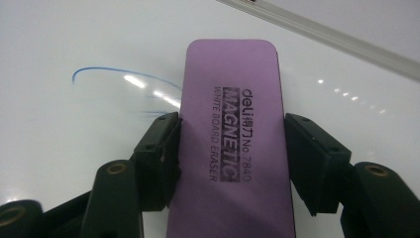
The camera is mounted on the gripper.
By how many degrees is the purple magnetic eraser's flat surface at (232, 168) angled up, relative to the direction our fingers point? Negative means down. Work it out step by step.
Normal (right, down, forward): [-0.05, -0.36, -0.93]
Fingers: [-0.01, -0.31, 0.95]
Result: 39
